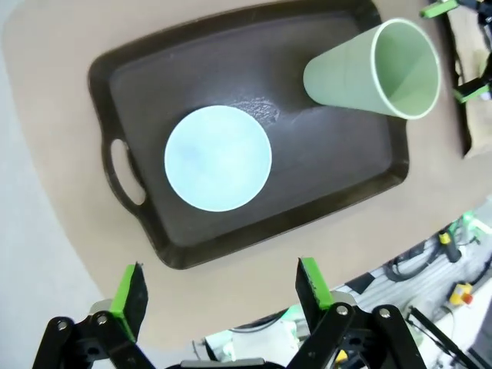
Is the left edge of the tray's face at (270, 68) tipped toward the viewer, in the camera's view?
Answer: Yes
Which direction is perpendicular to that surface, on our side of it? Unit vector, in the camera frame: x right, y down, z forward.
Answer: [0.19, 0.26, -0.95]
